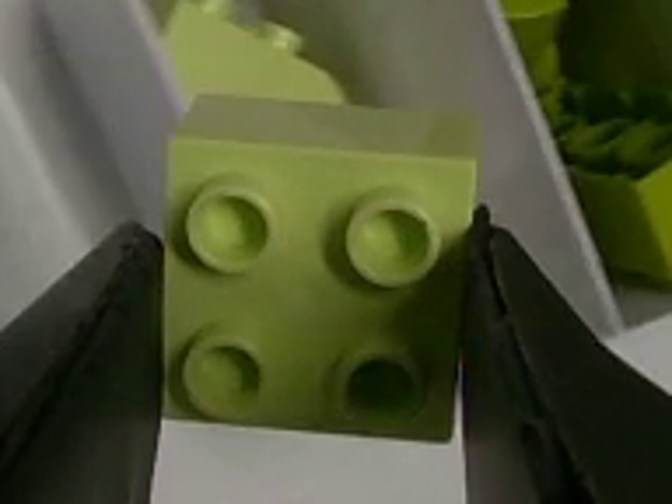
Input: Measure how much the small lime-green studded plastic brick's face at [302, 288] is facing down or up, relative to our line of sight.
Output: Down by 20 degrees
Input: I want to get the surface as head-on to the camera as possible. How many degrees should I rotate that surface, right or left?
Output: Turn it right by 5 degrees
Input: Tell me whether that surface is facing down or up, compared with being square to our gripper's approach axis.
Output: Up
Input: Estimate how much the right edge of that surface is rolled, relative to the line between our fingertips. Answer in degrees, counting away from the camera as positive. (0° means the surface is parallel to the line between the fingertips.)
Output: -2
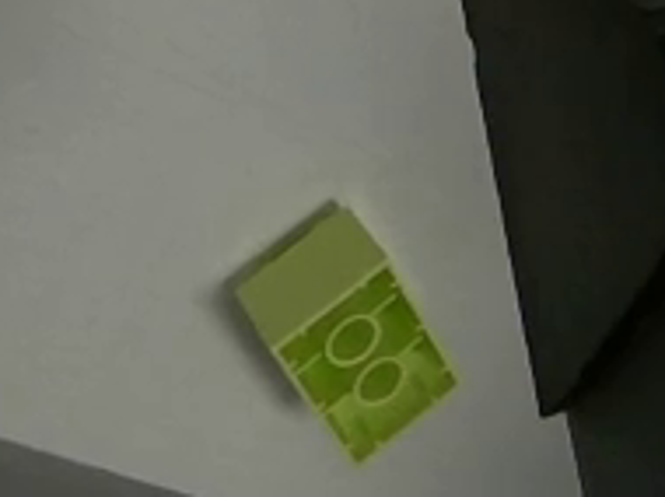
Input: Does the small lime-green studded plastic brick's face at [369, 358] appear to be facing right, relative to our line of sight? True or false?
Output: True
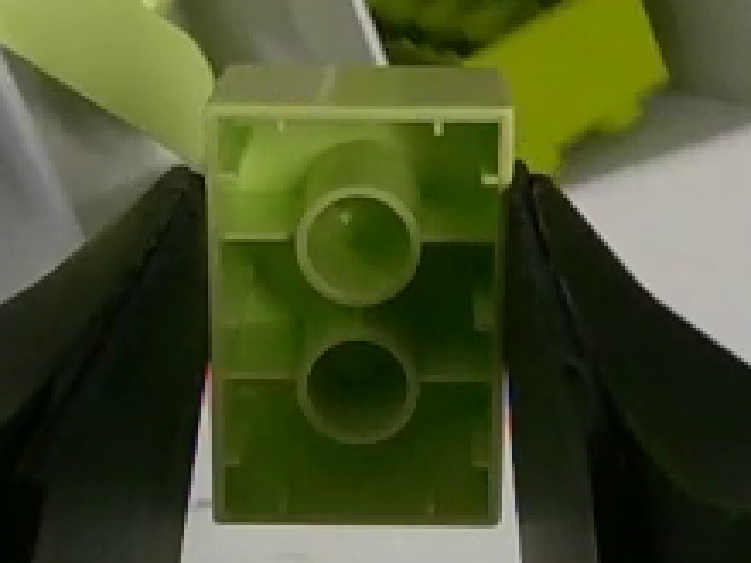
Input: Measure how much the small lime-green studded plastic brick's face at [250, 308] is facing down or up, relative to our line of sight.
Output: Down by 21 degrees
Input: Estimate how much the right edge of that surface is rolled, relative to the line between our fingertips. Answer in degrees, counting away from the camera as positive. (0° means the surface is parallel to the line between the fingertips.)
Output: 4
